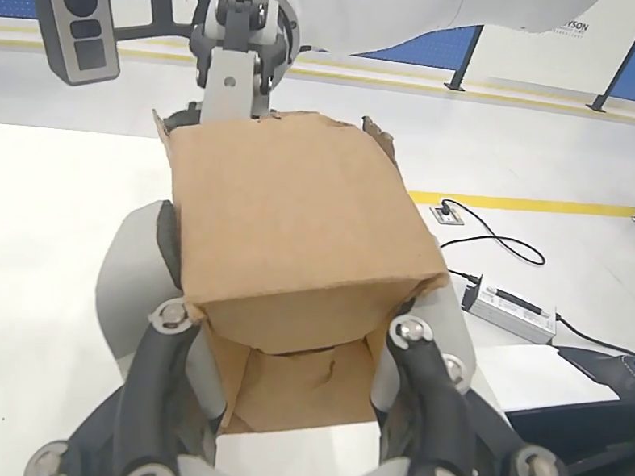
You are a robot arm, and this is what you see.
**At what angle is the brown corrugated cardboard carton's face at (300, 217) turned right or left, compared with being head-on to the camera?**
Right by 3°.

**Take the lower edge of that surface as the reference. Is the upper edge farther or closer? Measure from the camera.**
Farther.

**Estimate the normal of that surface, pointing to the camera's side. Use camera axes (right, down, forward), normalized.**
(0.07, -0.62, -0.78)

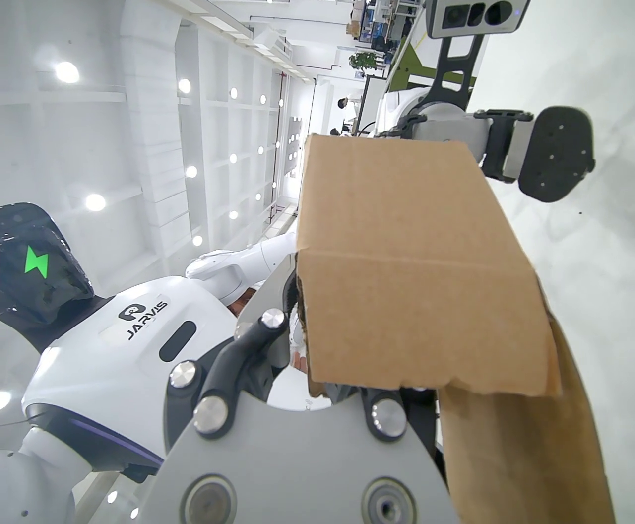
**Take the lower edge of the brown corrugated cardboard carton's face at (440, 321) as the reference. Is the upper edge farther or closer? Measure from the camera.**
Farther.

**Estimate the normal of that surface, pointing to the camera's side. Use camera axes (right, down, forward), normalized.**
(0.01, -0.37, -0.93)

